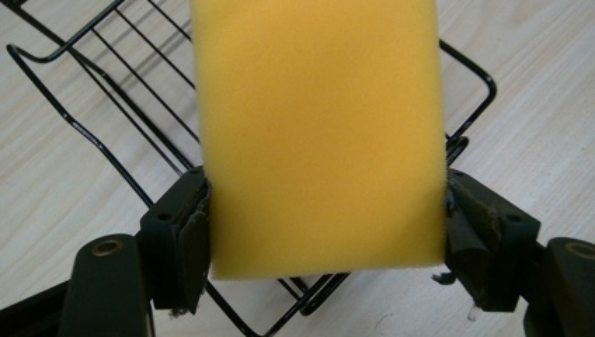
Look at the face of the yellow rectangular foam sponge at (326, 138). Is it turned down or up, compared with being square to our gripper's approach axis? up
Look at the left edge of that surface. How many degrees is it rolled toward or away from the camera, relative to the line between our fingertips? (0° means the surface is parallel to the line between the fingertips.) 1 degree away from the camera
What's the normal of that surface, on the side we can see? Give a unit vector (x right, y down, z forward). [-0.02, 0.03, -1.00]
